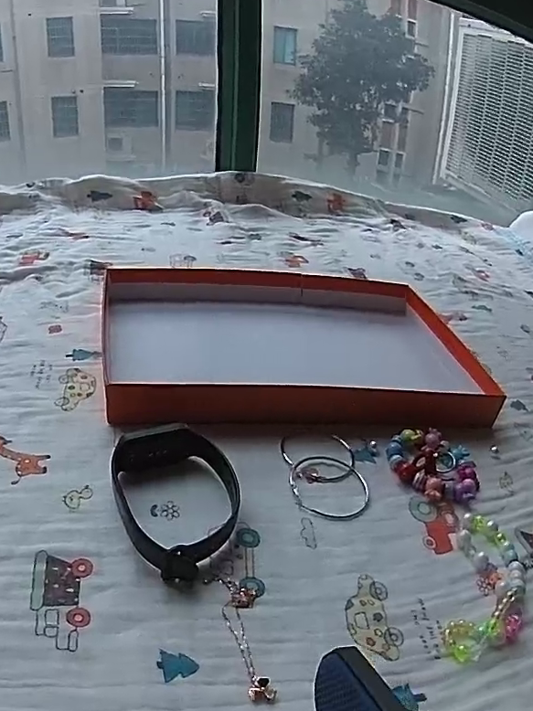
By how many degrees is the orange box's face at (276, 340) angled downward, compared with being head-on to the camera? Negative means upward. -61
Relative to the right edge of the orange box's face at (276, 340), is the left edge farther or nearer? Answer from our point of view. Nearer
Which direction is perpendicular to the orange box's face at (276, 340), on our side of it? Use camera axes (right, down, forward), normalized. x=0.15, y=-0.85, z=-0.51
